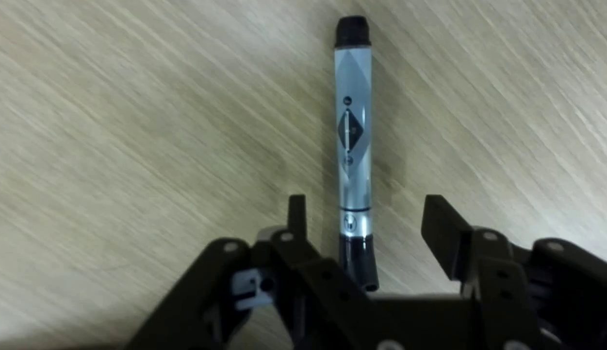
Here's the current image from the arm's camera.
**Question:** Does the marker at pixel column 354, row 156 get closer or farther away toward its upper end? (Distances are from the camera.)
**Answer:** closer

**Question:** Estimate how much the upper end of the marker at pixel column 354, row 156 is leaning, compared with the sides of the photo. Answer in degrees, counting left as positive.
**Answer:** 1

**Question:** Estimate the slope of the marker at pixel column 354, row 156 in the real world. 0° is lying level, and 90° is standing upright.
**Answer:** 1 degree

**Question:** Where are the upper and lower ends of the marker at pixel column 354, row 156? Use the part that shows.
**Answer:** column 352, row 16 and column 357, row 290

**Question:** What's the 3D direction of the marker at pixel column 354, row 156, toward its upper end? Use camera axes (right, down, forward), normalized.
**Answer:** x=-0.06, y=-0.96, z=-0.26

